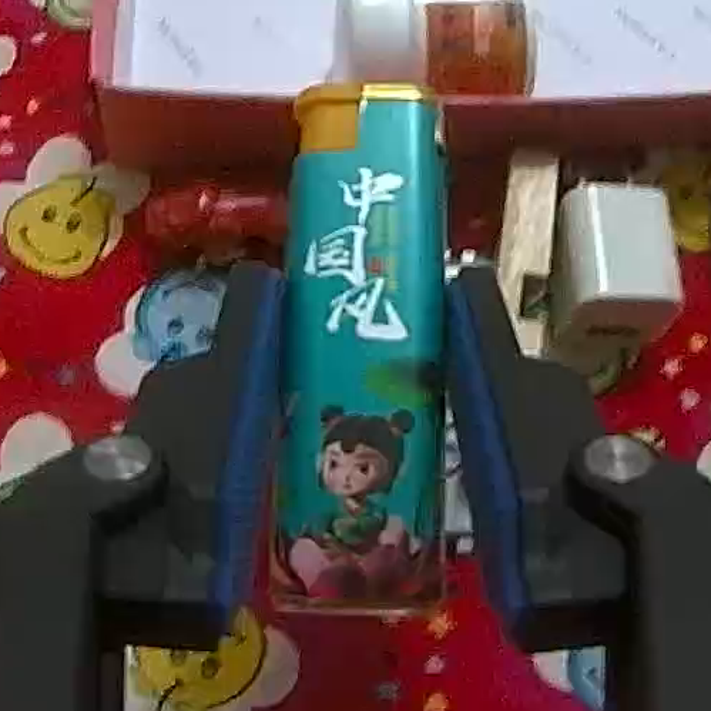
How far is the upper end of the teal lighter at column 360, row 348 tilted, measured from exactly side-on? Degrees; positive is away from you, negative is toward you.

14

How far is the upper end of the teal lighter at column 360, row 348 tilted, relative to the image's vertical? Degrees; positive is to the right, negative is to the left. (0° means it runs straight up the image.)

2

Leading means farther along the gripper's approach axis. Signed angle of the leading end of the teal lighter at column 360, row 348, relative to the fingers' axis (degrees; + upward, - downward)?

44

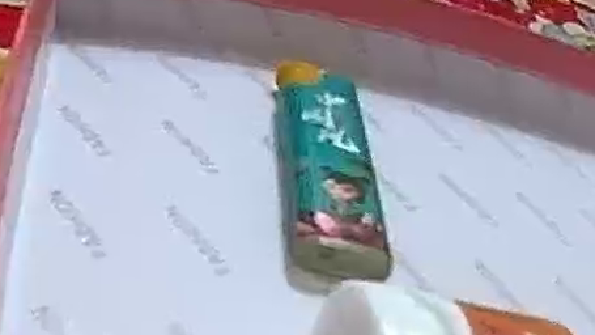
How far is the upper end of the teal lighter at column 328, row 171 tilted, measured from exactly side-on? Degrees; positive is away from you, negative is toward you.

53

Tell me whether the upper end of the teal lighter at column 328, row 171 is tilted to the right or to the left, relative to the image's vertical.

left

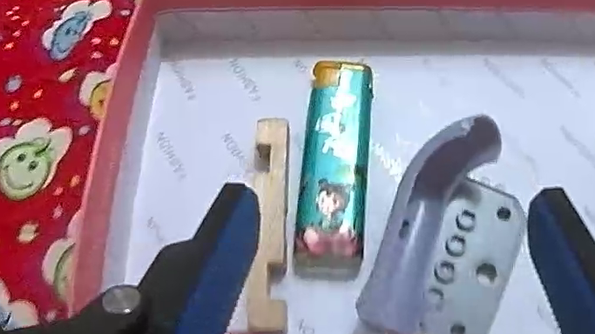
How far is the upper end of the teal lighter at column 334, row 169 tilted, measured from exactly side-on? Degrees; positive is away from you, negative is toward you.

26

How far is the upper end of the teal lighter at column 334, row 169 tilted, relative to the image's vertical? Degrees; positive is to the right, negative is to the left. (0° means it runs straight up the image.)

5

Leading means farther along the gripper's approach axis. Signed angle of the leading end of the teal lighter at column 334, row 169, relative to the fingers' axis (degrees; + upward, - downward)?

37

